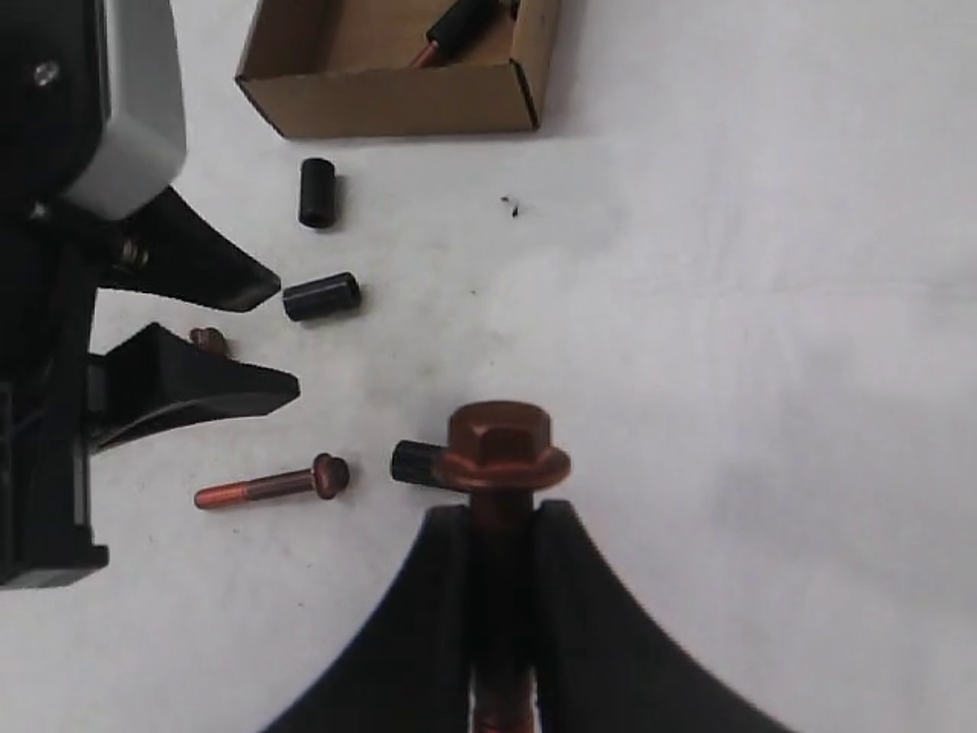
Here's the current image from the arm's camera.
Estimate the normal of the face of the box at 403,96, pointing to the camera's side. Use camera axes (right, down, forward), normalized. x=-0.12, y=0.95, z=-0.30
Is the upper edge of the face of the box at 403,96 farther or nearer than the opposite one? nearer
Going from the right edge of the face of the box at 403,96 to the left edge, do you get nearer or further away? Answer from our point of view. further away
